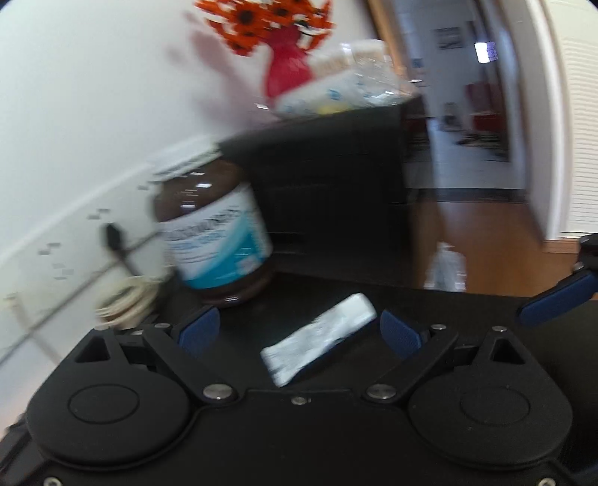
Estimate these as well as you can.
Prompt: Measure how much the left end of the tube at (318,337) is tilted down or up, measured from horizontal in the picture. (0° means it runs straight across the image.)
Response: down by 35 degrees

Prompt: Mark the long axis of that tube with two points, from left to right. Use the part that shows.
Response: (266,372) and (369,300)

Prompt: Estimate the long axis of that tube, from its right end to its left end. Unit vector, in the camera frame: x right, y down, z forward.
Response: x=-0.81, y=0.58, z=-0.06

